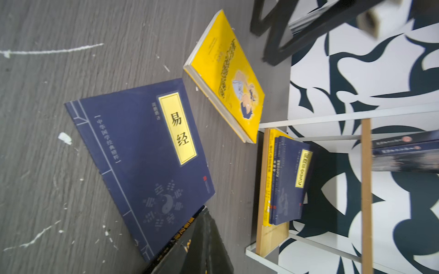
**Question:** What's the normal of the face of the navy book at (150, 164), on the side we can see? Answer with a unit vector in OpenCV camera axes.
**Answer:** (0.76, 0.01, -0.65)

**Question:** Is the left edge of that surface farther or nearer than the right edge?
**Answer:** nearer

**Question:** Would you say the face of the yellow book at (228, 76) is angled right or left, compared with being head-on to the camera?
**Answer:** right

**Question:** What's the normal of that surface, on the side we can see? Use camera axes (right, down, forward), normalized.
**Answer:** (0.77, -0.07, -0.64)

